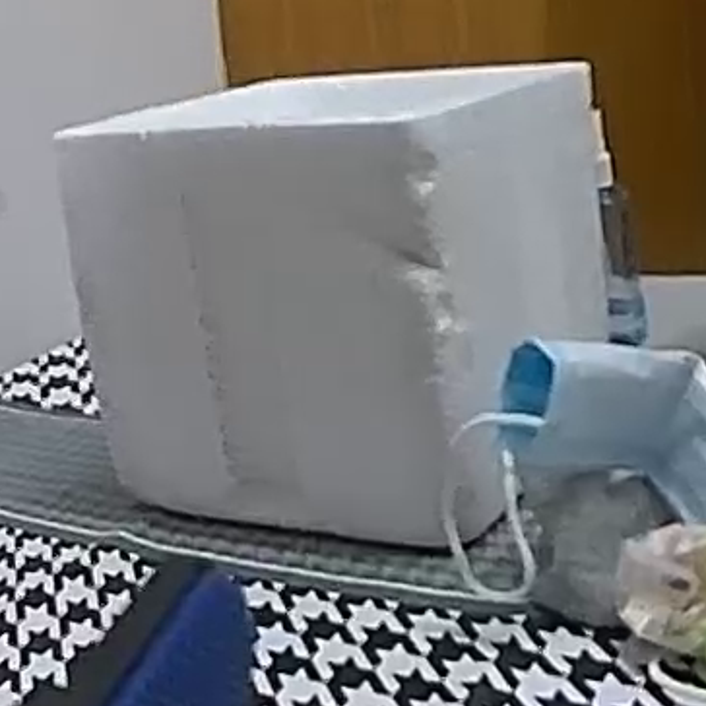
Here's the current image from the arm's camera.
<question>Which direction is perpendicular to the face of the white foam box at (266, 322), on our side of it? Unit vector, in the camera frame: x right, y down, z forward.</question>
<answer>[-0.50, 0.33, -0.80]</answer>
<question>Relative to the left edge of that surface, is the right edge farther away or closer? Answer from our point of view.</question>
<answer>closer</answer>
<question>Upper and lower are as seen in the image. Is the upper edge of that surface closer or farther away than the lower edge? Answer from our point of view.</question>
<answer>closer</answer>
